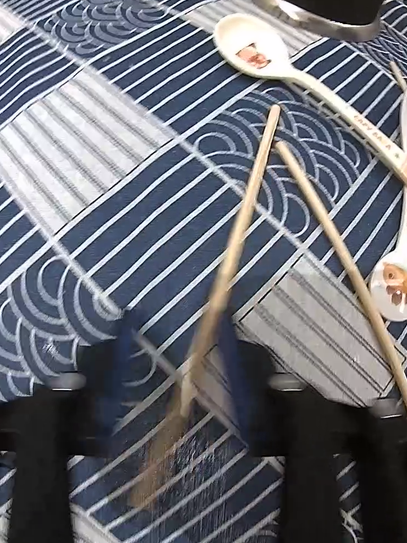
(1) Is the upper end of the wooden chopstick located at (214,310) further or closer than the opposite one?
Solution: further
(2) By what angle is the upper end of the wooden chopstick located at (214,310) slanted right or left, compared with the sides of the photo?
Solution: 19° right
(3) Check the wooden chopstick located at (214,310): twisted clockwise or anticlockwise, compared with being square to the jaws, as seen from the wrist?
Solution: clockwise
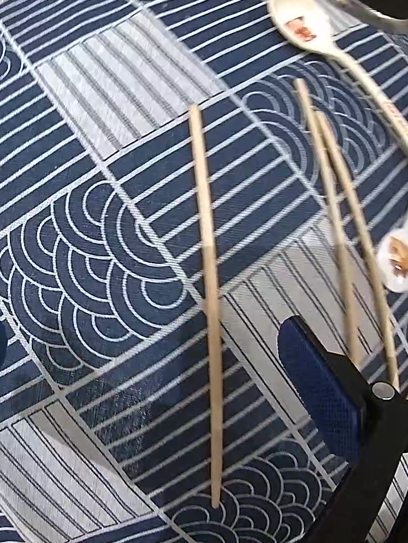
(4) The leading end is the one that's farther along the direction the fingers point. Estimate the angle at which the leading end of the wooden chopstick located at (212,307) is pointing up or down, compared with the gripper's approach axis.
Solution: 64° up
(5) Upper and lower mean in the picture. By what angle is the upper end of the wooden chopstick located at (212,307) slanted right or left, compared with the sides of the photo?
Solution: 3° left
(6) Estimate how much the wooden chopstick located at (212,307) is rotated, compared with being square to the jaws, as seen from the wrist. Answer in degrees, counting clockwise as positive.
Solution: -4
